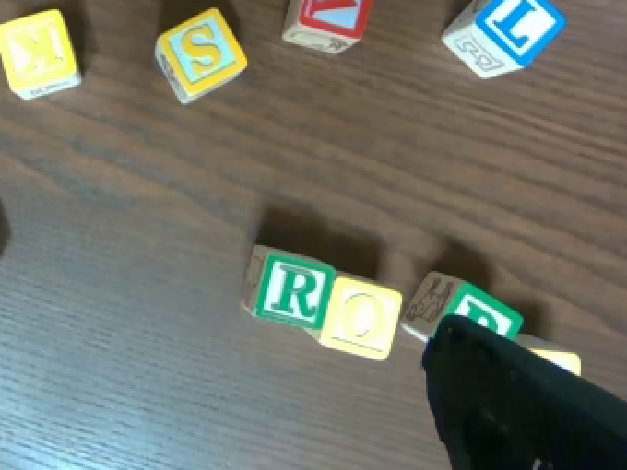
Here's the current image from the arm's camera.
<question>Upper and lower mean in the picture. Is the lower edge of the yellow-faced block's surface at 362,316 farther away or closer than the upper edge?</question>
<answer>Farther away.</answer>
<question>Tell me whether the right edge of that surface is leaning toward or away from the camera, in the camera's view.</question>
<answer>Away from the camera.</answer>
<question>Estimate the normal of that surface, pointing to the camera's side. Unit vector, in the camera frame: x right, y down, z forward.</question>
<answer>(0.26, 0.09, -0.96)</answer>
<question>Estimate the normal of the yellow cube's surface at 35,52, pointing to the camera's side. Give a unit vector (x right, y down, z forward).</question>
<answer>(0.27, 0.10, -0.96)</answer>
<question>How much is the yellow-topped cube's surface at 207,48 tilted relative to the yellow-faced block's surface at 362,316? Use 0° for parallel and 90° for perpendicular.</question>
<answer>1°.</answer>
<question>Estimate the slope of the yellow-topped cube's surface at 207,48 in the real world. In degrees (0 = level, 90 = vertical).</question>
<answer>1°.</answer>
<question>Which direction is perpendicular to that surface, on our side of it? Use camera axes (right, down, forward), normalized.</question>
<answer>(0.28, 0.10, -0.95)</answer>
